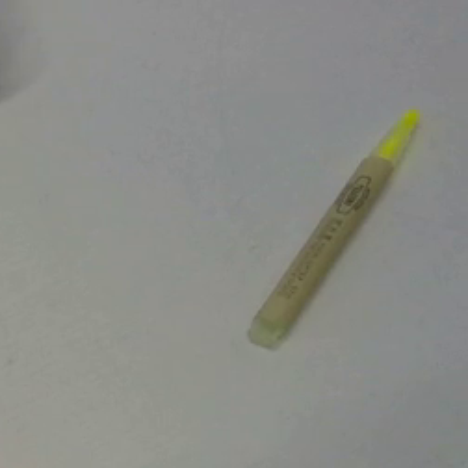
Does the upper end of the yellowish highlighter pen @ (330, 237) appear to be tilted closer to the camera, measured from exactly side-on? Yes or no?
no
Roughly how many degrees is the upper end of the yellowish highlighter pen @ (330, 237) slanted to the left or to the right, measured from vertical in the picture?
right by 34°
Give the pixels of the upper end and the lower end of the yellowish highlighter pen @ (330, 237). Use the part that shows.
(416, 110) and (258, 345)
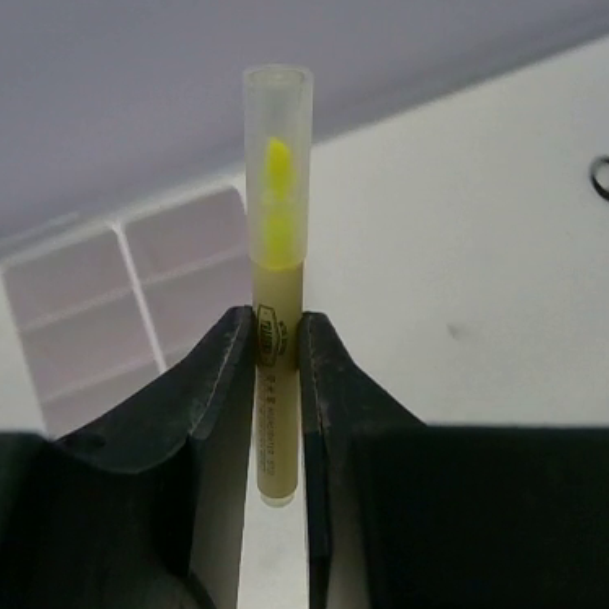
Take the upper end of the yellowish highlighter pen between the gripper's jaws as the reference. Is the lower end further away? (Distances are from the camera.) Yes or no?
yes
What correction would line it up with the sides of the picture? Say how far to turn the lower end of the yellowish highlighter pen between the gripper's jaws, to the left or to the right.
turn it left by 1°
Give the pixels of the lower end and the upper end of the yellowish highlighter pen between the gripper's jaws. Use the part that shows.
(279, 505) and (274, 65)
